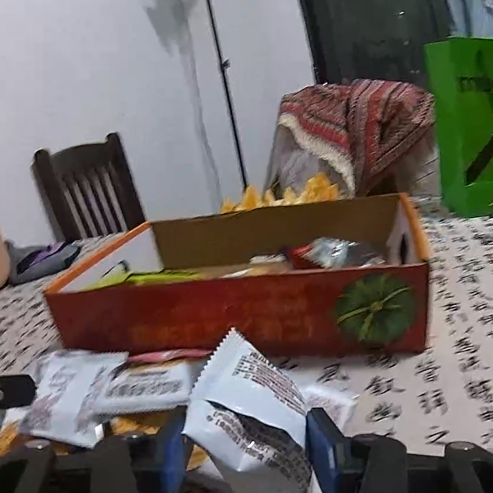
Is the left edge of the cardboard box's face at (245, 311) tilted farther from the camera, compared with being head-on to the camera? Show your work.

Normal (right, down, forward): [-0.24, 0.38, -0.89]
Result: yes

